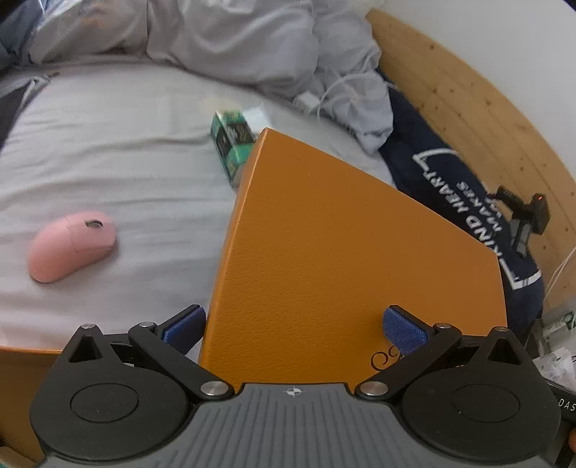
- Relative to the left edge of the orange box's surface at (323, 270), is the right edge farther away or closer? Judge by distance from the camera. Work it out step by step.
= Normal (right, down, forward): x=0.33, y=-0.38, z=-0.86
Result: farther away
